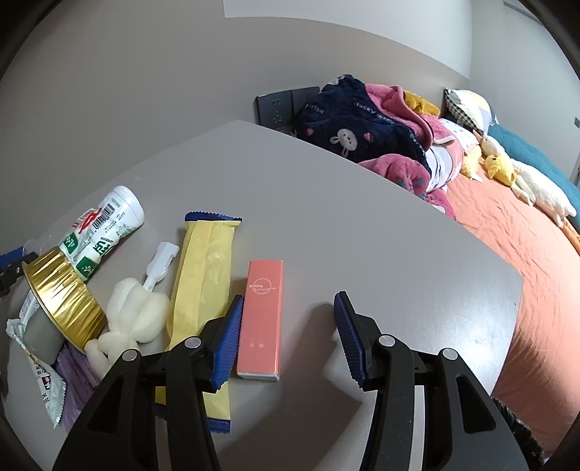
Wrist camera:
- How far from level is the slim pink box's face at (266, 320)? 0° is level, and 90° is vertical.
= 6 deg
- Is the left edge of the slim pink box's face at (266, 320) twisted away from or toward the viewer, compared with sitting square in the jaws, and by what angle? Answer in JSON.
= {"direction": "toward", "degrees": 2}
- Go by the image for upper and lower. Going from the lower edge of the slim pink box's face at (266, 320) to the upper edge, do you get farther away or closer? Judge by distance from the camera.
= farther away
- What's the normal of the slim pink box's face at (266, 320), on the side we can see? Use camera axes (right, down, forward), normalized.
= x=0.04, y=-0.73, z=-0.68
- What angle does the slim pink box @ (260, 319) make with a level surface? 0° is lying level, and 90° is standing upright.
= 3 deg
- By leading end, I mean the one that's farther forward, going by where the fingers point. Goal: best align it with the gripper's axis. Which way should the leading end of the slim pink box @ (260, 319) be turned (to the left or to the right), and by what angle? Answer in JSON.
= {"turn": "left", "degrees": 2}
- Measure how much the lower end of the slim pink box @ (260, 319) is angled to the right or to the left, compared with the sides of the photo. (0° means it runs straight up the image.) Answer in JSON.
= {"direction": "left", "degrees": 6}
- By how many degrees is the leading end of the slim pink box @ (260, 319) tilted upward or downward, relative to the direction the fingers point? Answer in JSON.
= {"direction": "up", "degrees": 31}
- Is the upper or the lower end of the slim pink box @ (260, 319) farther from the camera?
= upper
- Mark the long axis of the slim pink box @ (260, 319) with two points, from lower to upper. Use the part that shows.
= (254, 379) and (268, 258)
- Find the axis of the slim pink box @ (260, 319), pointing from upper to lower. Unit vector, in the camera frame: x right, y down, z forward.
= x=-0.04, y=0.69, z=-0.72
